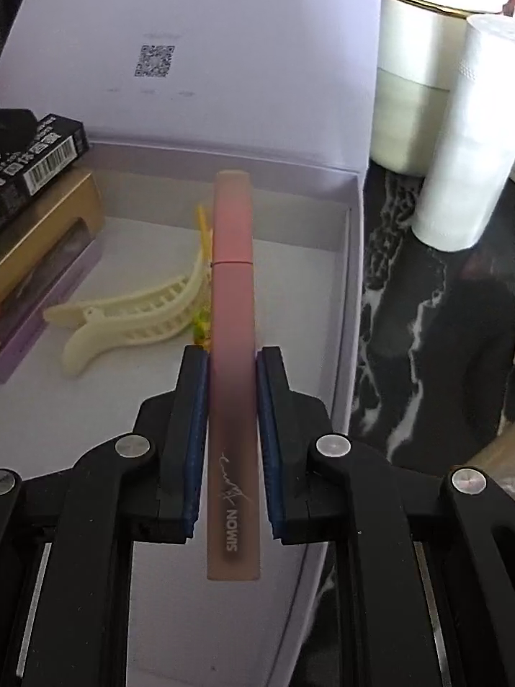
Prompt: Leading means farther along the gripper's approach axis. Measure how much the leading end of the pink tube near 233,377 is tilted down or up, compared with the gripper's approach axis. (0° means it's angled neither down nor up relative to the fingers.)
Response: Up by 40 degrees

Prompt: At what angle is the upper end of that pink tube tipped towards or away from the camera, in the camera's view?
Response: Away by 23 degrees

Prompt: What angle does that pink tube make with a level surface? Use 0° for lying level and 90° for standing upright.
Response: 5 degrees

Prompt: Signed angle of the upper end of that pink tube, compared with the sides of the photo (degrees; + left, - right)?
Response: 1

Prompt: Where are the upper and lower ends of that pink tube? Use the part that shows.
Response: 230,171 and 235,581

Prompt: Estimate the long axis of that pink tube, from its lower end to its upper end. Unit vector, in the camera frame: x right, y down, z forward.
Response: (-0.04, -0.92, 0.38)

